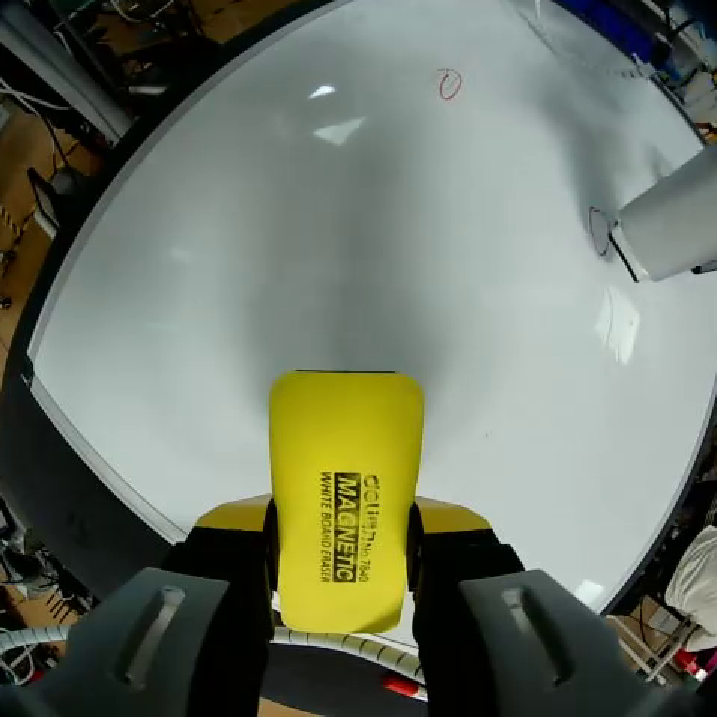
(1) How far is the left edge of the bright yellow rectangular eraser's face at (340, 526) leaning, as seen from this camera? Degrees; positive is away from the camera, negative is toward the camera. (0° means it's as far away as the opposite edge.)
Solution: -1
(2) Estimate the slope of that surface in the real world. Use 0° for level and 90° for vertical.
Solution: 4°
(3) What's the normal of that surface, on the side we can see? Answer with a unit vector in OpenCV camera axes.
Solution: [0.07, -0.06, -1.00]
